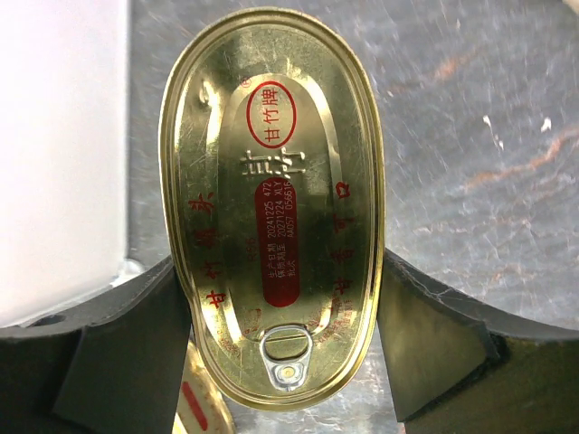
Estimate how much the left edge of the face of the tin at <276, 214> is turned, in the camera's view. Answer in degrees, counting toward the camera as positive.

4

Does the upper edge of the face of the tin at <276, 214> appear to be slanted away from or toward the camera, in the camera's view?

toward

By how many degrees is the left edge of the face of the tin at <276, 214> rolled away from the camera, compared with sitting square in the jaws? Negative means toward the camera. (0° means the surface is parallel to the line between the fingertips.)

-6

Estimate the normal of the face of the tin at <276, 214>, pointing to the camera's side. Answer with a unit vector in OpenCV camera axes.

[0.11, 0.17, -0.98]

